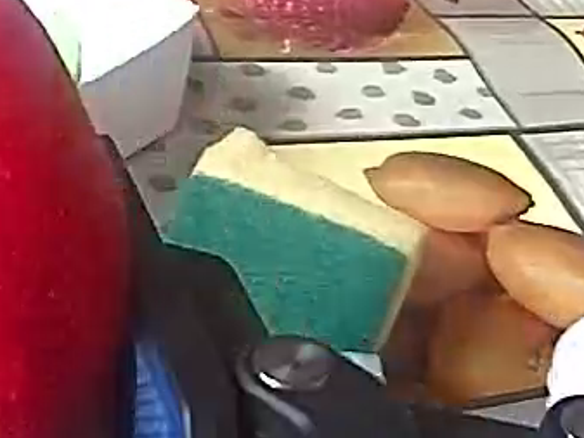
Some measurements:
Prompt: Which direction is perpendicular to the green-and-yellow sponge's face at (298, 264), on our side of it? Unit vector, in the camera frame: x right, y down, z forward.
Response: (-0.26, 0.25, -0.93)

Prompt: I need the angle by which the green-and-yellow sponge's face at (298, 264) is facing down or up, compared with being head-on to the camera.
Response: Down by 17°

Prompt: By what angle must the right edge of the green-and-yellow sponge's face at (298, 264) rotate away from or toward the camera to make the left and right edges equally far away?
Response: Turn it away from the camera by 15°

